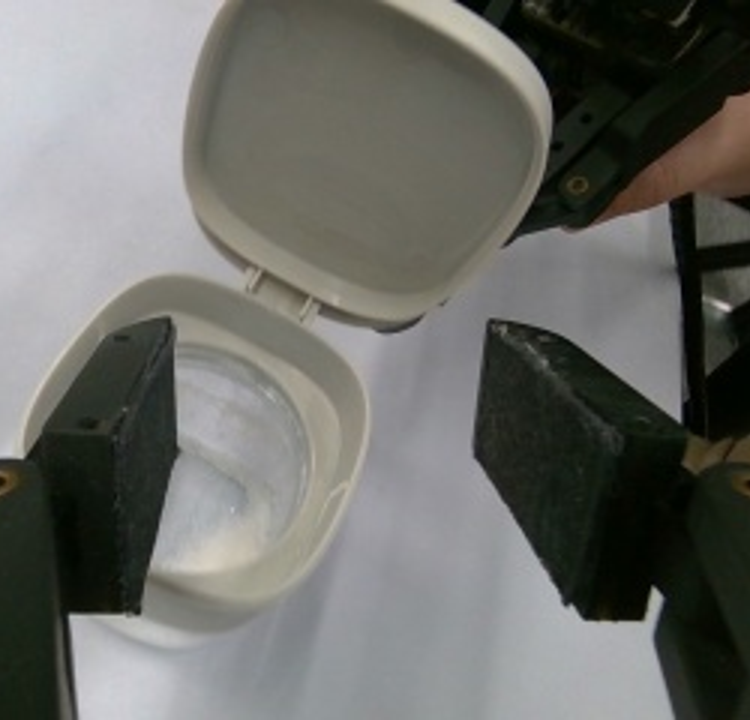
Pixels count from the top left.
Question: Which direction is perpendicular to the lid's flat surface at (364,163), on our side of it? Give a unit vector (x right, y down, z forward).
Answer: (-0.24, 0.70, -0.67)

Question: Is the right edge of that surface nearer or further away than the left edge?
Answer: Nearer

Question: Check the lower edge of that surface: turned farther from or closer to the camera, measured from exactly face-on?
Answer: Farther

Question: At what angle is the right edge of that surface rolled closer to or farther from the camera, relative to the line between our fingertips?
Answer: 20° closer

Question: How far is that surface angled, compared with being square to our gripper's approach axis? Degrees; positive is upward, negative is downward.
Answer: -30

